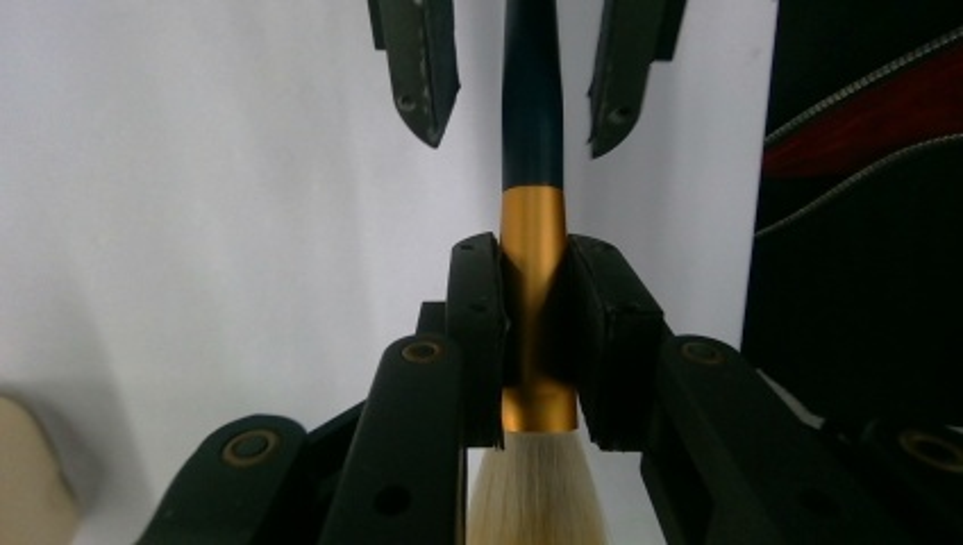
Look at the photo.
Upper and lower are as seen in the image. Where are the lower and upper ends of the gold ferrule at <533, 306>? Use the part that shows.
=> <536, 430> and <531, 186>
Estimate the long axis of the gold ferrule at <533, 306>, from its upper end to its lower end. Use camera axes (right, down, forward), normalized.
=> [0.01, 1.00, -0.09]
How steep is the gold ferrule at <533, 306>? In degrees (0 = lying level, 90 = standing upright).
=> 24 degrees
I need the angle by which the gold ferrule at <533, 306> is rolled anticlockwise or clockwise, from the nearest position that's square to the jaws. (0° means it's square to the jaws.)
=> 1 degree anticlockwise
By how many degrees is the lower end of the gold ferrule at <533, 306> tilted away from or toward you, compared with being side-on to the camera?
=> 1 degree toward
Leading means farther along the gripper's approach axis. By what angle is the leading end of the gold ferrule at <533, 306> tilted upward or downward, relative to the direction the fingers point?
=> 67 degrees up
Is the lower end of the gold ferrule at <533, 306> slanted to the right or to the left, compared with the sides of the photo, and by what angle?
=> 1 degree right
